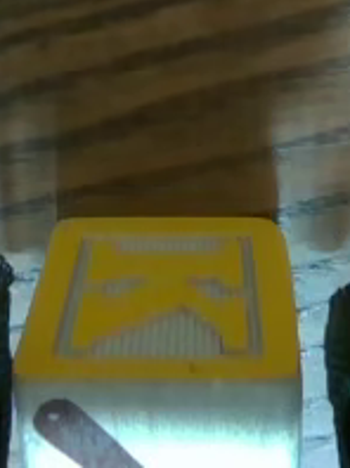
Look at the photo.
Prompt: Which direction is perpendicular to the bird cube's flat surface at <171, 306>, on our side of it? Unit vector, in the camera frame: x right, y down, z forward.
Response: (-0.01, -0.77, -0.64)

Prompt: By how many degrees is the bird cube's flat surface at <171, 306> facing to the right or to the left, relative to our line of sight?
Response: Left by 1°.

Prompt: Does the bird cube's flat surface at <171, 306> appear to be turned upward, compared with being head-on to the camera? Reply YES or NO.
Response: YES

